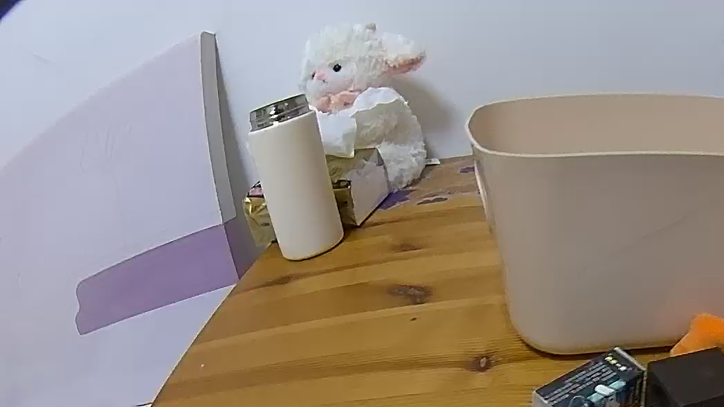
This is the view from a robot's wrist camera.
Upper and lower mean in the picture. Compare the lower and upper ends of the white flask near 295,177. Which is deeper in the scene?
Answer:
The lower end
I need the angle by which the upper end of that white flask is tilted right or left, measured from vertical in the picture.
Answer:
Left by 11°
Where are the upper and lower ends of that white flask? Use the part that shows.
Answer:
281,100 and 313,255
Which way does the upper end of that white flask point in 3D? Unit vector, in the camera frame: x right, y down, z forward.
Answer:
[-0.19, -0.94, -0.29]
